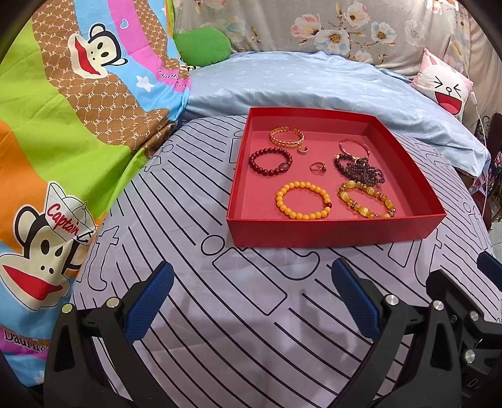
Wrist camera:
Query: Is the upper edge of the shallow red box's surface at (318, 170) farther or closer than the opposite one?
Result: Farther.
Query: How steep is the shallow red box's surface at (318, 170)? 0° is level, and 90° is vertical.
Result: 0°.
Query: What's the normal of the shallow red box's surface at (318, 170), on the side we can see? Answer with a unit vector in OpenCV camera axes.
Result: (-0.08, -0.64, -0.76)
